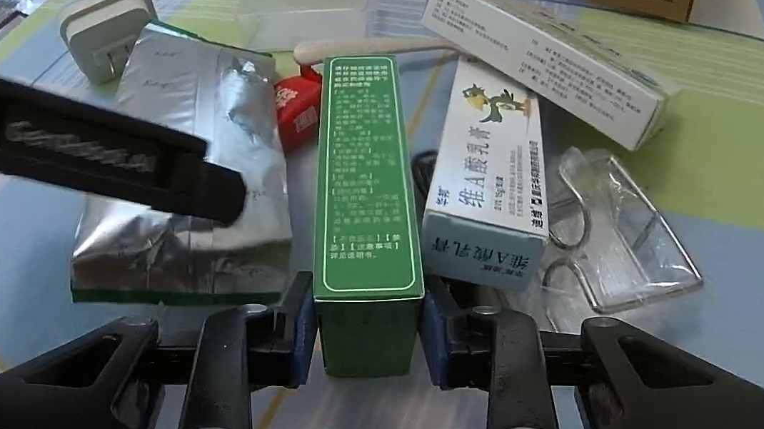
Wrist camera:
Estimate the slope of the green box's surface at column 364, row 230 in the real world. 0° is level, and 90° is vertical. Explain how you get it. Normal (right, down, forward): (-0.01, -0.69, -0.73)
Up: (-0.09, -0.60, -0.80)
Result: 8°
